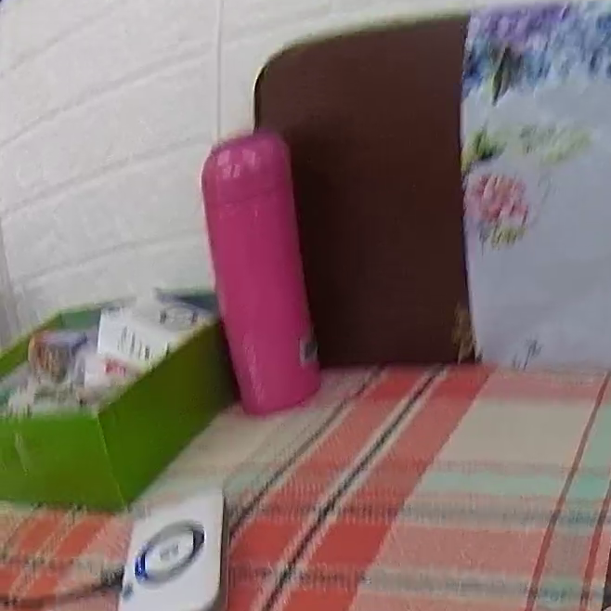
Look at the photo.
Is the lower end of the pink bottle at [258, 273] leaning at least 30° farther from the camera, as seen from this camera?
No.

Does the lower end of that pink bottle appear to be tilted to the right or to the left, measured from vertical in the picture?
To the right.

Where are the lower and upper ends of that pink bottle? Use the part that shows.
[284, 411] and [245, 134]

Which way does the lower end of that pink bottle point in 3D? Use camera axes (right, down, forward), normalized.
(0.19, 0.94, 0.30)

